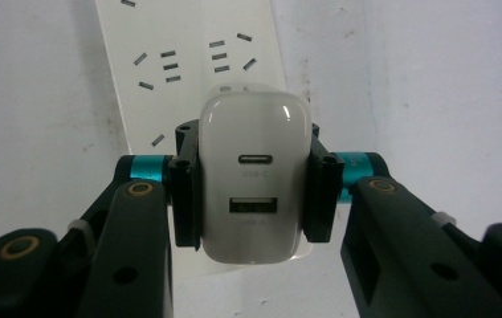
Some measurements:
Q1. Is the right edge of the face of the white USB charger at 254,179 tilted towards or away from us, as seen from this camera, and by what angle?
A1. Away by 6°

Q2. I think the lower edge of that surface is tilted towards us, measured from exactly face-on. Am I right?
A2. No

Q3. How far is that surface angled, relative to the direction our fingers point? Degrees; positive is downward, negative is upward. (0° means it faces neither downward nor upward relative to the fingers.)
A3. -3

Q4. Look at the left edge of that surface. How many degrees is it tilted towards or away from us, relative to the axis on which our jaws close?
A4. Away by 1°

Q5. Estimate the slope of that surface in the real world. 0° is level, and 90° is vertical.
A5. 11°

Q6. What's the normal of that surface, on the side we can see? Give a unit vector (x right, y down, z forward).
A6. x=0.09, y=0.25, z=-0.96

